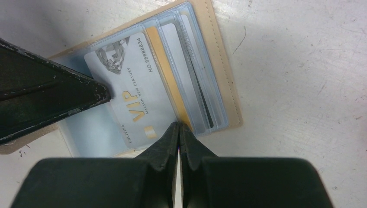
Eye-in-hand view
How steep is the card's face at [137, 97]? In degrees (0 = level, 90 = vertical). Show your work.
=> Normal (right, down, forward): x=-0.13, y=0.31, z=-0.94
Up: x=-0.15, y=0.32, z=-0.94
Result: 1 degree
